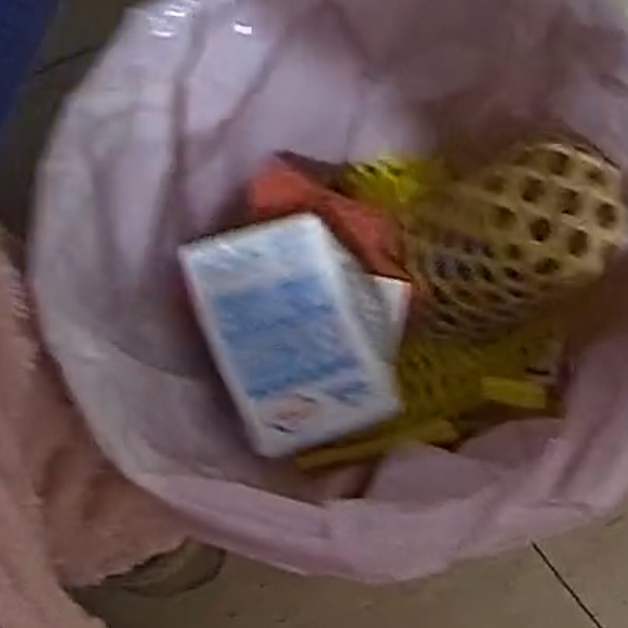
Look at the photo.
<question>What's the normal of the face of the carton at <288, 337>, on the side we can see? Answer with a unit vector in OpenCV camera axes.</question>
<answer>[-0.07, 0.07, -0.99]</answer>
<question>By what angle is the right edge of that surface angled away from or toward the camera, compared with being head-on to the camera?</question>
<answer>Toward the camera by 6 deg</answer>
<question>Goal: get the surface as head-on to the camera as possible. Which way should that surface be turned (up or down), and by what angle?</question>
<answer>Turn it up by 6 deg</answer>
